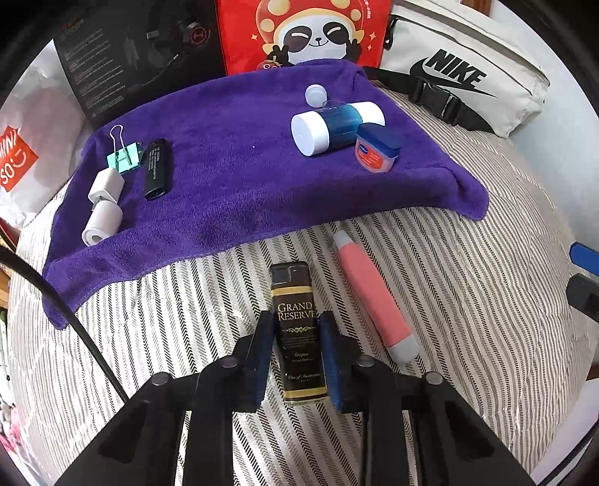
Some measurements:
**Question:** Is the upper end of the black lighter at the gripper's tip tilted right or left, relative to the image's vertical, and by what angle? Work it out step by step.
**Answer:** Ends: upper (290, 262); lower (305, 404)
Result: 6 degrees left

